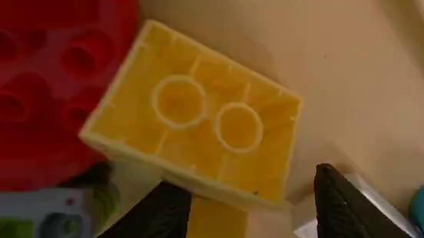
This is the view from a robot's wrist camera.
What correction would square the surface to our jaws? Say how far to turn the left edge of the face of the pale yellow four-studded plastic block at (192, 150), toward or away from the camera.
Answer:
turn it 25 deg away from the camera
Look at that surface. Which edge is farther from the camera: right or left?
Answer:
right
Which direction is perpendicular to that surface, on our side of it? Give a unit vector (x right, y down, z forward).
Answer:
(0.30, -0.13, -0.95)
